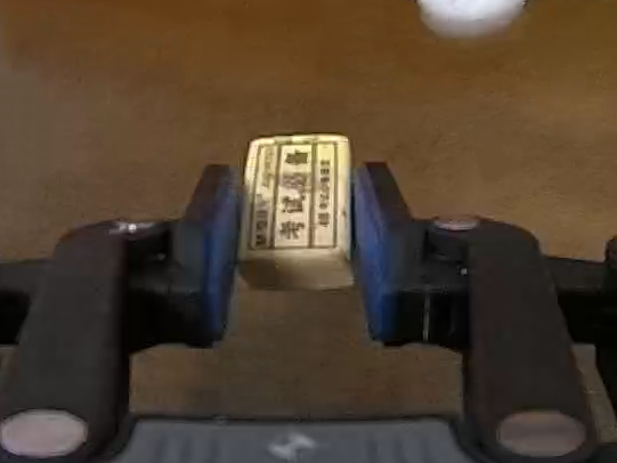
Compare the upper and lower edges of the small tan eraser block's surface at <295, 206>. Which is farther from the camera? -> the upper edge
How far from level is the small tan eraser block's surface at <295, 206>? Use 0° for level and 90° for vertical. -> 6 deg
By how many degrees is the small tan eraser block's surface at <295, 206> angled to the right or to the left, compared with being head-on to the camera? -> to the left by 11 deg
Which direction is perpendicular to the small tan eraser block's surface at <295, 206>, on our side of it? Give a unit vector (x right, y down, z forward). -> (-0.12, -0.70, -0.70)
